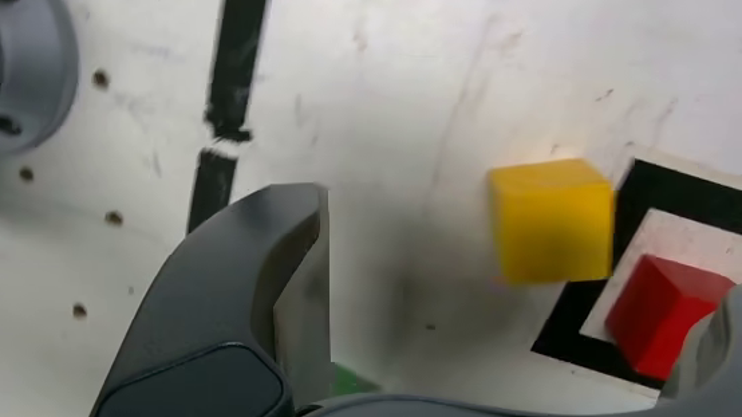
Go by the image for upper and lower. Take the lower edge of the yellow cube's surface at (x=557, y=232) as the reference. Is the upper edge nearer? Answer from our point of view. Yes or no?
yes
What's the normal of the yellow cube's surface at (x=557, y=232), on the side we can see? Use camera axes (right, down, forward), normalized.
(-0.09, 0.30, -0.95)
